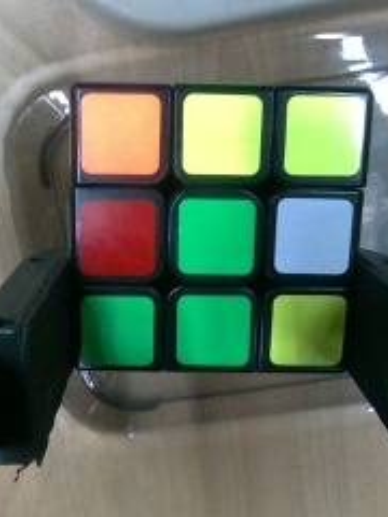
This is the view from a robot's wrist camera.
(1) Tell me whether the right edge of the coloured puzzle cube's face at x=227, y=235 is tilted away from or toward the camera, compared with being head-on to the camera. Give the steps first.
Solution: Normal (right, down, forward): x=0.07, y=0.20, z=-0.98
Result: away
